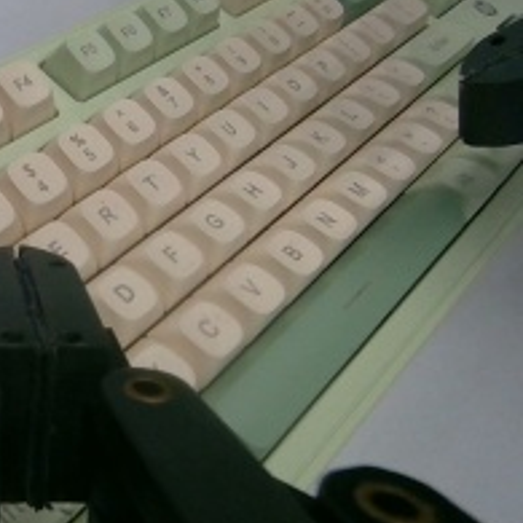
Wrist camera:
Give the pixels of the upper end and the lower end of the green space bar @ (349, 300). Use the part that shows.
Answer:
(499, 144) and (226, 429)
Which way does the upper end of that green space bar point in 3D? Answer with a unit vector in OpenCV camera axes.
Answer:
(0.49, -0.49, 0.72)
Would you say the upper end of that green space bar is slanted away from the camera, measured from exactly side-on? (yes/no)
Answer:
Yes.
